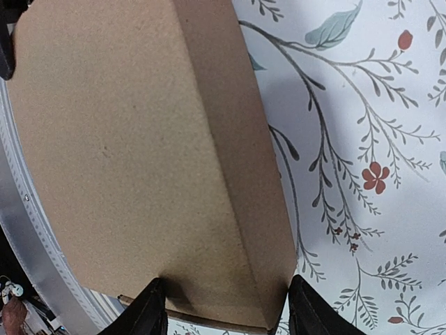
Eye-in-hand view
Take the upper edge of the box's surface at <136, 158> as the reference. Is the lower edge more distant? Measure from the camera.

yes

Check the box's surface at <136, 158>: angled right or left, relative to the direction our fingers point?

left

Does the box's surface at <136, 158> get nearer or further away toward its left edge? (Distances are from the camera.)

further away

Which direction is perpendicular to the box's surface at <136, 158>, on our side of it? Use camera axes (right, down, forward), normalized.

[-0.38, 0.29, -0.88]

